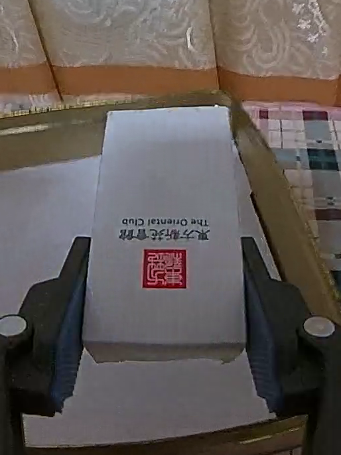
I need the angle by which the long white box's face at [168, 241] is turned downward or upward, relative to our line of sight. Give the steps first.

Normal (right, down, forward): [-0.01, -0.42, -0.91]
Result: 23 deg up

